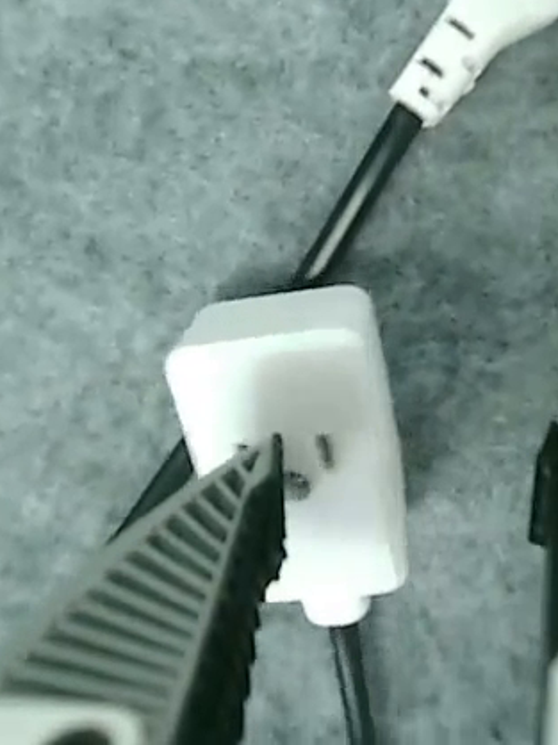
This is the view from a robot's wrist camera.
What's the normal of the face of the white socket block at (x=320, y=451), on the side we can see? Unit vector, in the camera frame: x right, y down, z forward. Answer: (-0.12, 0.42, -0.90)
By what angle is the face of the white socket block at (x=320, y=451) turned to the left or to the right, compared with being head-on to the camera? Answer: 4 deg left.
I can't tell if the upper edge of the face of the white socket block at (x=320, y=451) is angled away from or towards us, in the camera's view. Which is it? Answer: Towards.
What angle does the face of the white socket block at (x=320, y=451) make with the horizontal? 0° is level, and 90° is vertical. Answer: 11 deg.
